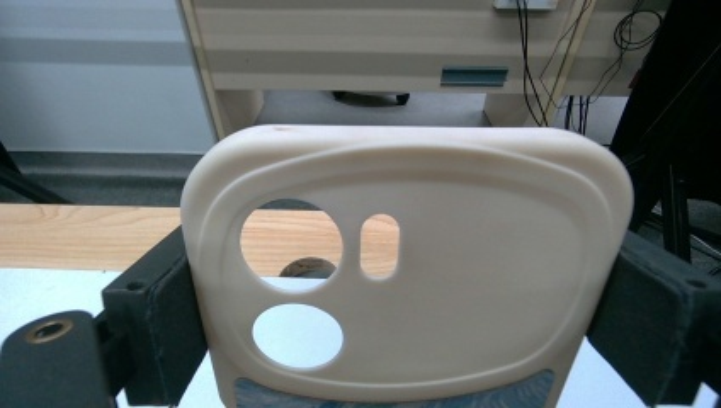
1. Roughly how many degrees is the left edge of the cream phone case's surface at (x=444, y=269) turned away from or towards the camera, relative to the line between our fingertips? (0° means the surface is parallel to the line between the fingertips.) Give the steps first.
Normal (right, down, forward): [0.02, 0.38, -0.92]
Line between the fingertips: [1.00, 0.01, 0.01]
Result: 1° towards
